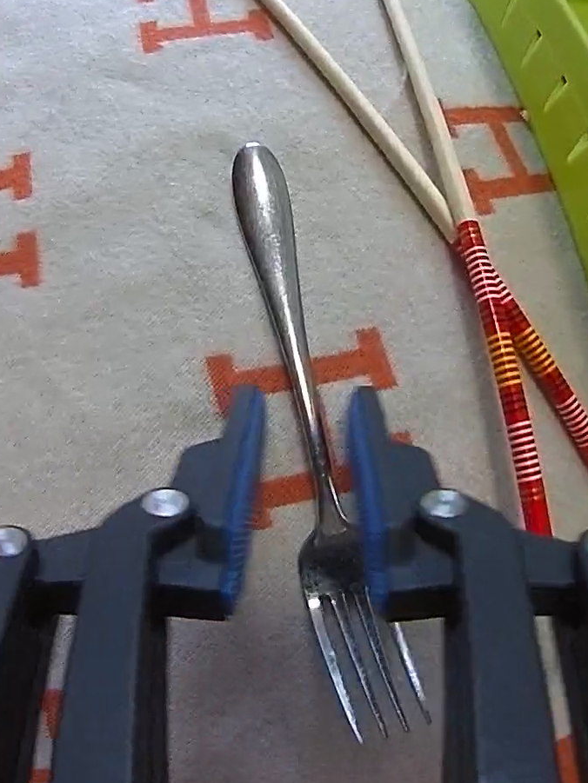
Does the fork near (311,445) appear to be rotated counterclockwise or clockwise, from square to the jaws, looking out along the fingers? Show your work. Ends: upper (256,141); lower (372,740)
Axis, lower to upper (right, down, forward): [-0.18, -0.98, 0.10]
Fingers: [0.01, -0.50, 0.87]
Result: Counterclockwise.
